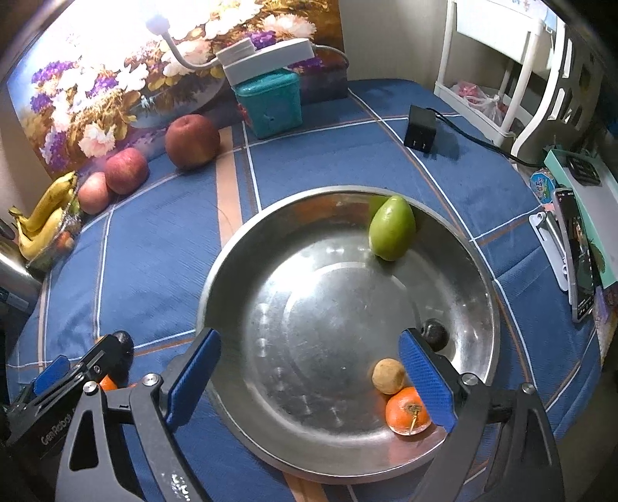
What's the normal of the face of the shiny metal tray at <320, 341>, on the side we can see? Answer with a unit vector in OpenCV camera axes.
(-0.08, -0.46, -0.88)

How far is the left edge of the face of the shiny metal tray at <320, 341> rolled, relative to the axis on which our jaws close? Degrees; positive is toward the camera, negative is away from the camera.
-5

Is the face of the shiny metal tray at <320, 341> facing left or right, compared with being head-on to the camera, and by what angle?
2° left.

